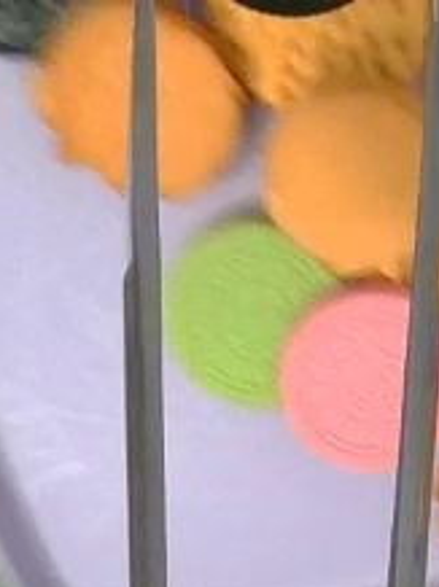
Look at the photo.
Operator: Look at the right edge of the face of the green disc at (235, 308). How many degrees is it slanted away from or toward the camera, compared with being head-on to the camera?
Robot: 12° toward
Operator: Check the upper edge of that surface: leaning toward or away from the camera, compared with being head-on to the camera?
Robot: toward
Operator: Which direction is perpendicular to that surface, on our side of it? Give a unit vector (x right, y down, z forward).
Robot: x=-0.21, y=0.27, z=-0.94
